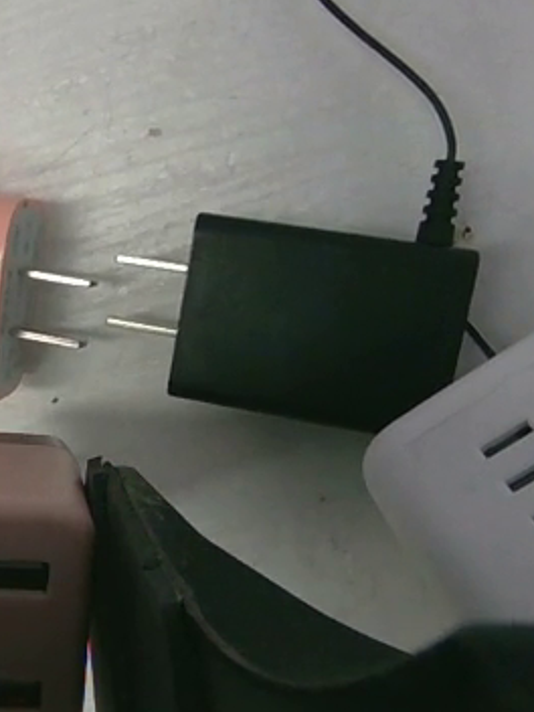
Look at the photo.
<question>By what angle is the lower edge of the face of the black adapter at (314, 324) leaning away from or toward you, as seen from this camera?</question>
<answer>5° away.</answer>
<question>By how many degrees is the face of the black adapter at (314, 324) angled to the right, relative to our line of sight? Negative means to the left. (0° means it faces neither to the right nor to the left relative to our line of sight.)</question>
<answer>-1</answer>
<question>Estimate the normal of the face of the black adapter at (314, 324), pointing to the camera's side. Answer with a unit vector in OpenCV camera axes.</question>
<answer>x=-0.07, y=0.13, z=-0.99</answer>
